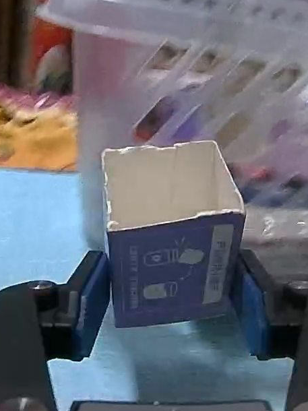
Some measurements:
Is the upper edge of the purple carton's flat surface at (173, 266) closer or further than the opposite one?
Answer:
closer
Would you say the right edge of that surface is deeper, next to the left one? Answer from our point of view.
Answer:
yes
